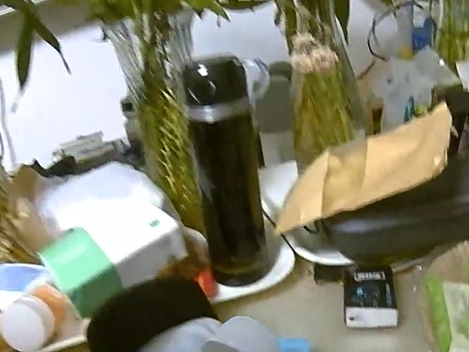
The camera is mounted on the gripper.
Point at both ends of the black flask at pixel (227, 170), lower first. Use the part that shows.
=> (243, 284) and (211, 56)
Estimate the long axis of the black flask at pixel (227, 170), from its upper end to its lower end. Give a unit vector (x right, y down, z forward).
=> [0.13, 0.92, 0.38]
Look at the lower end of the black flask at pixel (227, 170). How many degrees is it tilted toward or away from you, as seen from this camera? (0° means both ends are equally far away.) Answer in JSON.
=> {"direction": "away", "degrees": 23}
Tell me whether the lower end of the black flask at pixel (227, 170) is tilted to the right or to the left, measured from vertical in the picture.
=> Right.
